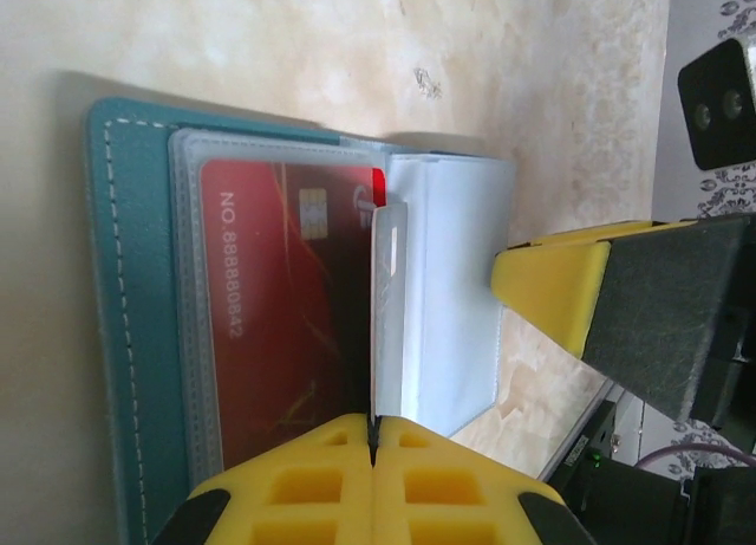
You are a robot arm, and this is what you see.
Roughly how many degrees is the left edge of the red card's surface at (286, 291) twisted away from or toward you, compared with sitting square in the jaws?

50° toward me.

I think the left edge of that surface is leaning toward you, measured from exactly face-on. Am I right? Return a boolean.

True

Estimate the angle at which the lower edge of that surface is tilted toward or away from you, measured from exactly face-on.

8° away from me.

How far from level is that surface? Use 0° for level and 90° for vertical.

2°.

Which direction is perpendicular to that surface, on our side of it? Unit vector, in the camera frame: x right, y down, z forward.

x=0.77, y=0.08, z=-0.63

